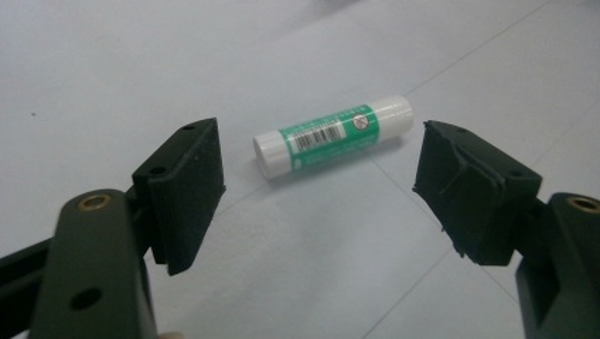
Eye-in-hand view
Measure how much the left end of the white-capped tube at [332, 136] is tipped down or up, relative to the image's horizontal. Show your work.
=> Ends: left [257, 160]; right [411, 110]
Result: Down by 18 deg
